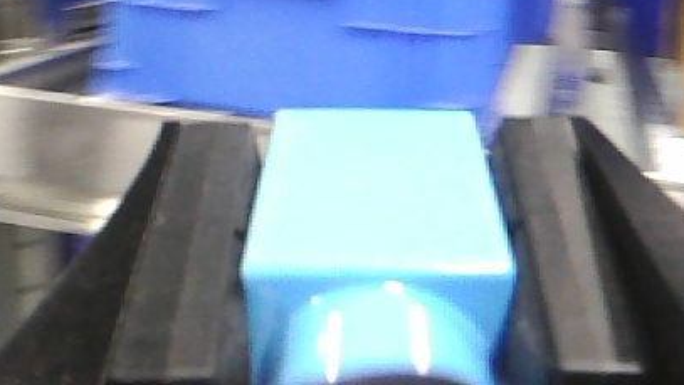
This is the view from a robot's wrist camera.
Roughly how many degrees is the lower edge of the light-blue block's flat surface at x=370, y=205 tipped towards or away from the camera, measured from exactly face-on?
53° towards
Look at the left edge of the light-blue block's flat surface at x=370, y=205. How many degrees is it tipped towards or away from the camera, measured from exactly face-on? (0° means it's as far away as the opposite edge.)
4° towards
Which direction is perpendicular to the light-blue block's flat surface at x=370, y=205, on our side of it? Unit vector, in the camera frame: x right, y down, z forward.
x=0.02, y=-0.81, z=-0.59
